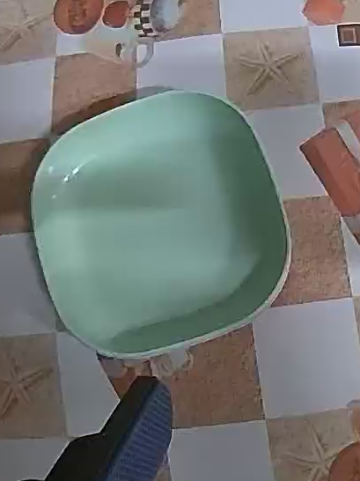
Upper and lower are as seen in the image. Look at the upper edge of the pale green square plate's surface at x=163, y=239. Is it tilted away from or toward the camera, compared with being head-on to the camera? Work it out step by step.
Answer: Normal (right, down, forward): (-0.11, -0.15, -0.98)
Result: away
